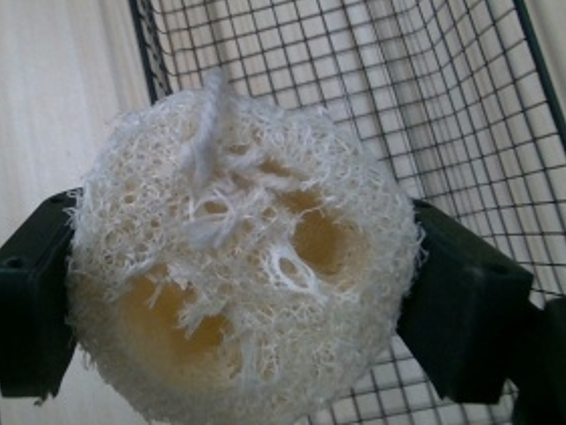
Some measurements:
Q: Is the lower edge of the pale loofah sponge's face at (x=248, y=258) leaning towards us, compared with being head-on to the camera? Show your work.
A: Normal (right, down, forward): [0.17, 0.21, -0.96]
Result: no
